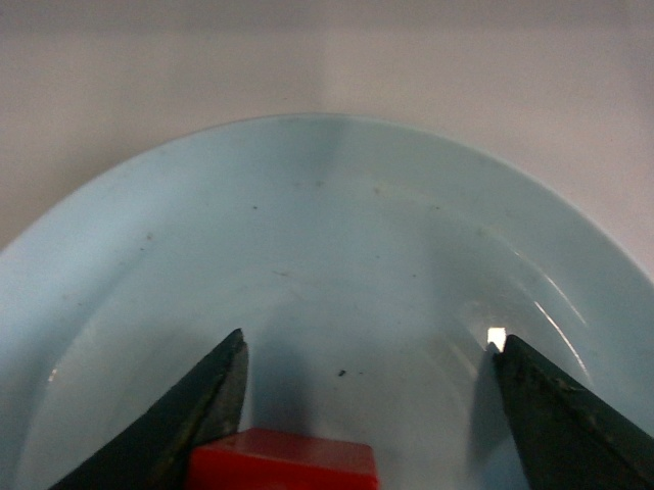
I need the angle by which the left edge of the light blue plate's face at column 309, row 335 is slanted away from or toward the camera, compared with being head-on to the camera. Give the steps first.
Normal (right, down, forward): (-0.09, -0.30, -0.95)
Result: 8° away

